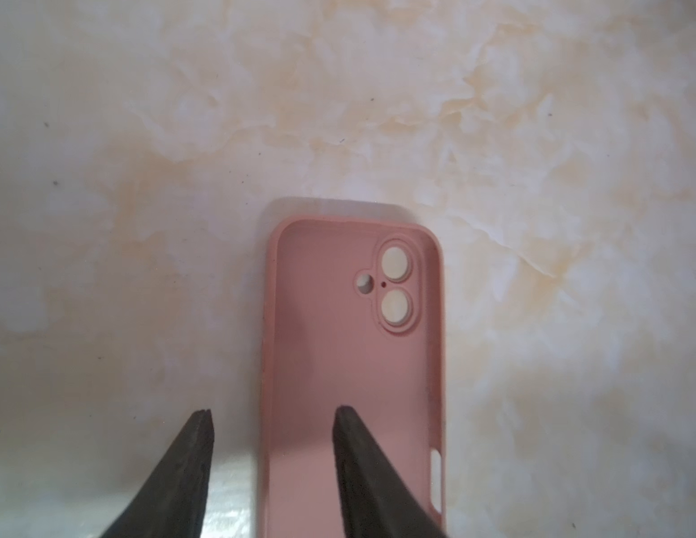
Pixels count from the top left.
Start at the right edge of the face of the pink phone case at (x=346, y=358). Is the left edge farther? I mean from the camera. nope
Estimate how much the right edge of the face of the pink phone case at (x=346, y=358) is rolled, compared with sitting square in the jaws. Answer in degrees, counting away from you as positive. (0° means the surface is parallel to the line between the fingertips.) 14
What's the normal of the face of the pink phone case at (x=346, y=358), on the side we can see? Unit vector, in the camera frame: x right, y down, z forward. (0.49, -0.04, -0.87)
